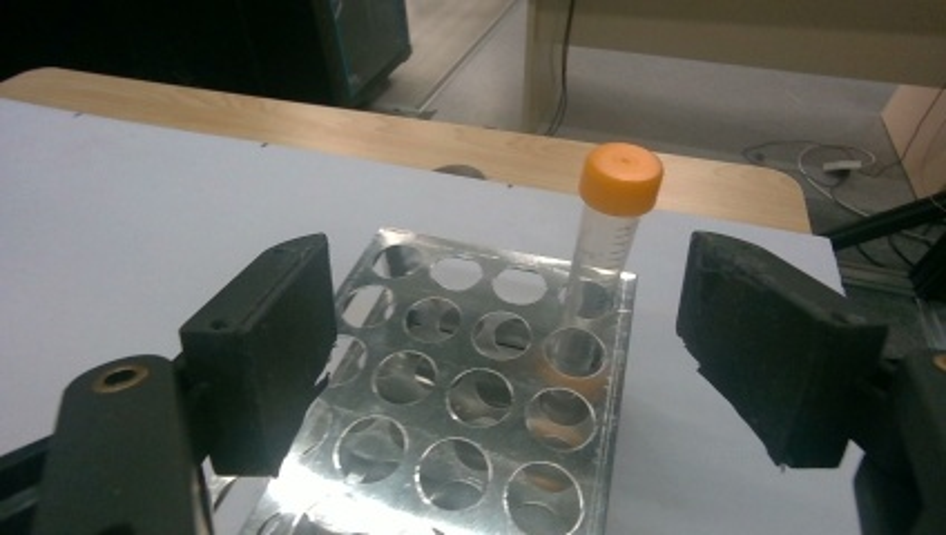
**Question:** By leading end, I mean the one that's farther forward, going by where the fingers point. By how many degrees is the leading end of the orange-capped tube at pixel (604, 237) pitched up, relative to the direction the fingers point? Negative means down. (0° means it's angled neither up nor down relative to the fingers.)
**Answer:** -61

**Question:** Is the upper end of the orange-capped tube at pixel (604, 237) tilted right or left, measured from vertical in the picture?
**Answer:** right

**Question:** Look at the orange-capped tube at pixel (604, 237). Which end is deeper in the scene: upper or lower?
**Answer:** the lower end

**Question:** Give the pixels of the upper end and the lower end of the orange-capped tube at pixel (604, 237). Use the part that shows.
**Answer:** (627, 144) and (582, 327)

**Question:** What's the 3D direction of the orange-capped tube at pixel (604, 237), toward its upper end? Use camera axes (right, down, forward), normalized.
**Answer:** [-0.02, -0.68, -0.74]

